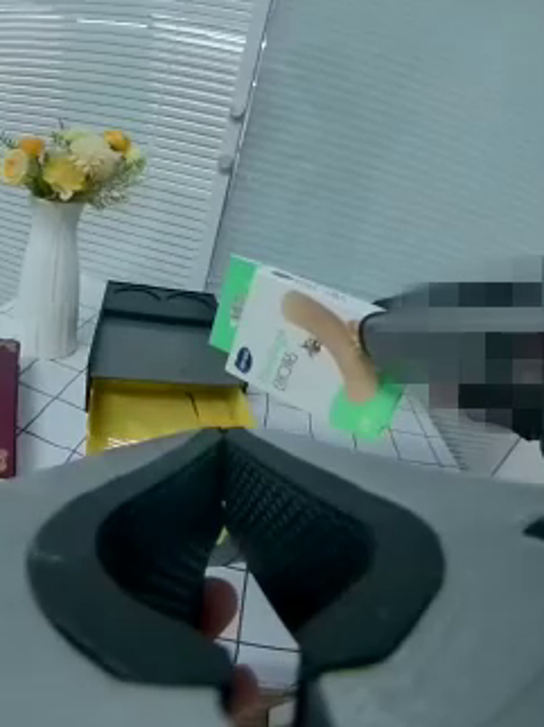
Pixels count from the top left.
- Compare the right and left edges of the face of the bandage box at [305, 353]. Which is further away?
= the left edge
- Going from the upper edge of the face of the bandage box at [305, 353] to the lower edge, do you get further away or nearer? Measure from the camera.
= further away
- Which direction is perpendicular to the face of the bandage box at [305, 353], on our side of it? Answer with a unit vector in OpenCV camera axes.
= x=-0.37, y=0.33, z=-0.87
